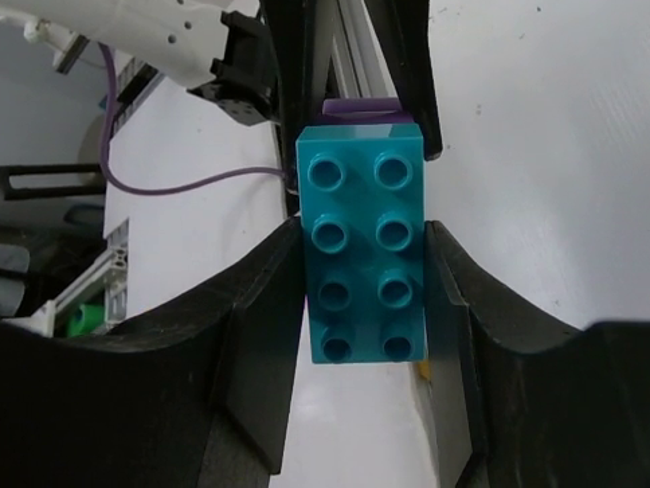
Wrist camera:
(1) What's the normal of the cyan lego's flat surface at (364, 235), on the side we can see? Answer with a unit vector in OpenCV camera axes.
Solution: [-0.10, 0.34, -0.94]
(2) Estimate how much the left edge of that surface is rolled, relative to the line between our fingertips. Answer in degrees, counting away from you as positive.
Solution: -1
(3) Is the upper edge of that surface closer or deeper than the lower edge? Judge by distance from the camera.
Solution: Closer.
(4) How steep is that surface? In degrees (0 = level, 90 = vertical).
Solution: 51 degrees.
